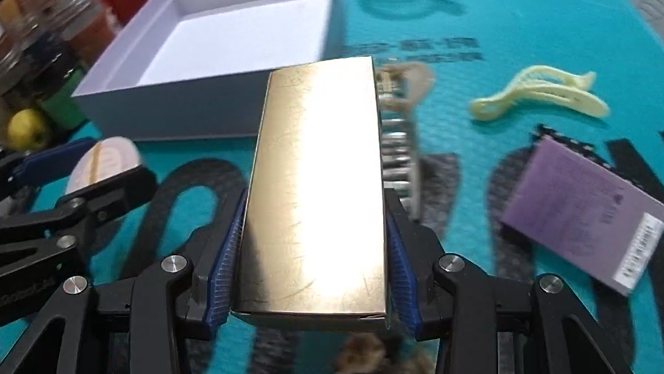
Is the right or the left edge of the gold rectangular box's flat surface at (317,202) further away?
left
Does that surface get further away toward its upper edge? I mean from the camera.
yes
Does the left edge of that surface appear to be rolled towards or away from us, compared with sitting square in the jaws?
away
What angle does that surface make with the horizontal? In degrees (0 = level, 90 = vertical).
4 degrees
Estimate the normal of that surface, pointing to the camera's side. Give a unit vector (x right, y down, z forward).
x=-0.17, y=-0.45, z=-0.88
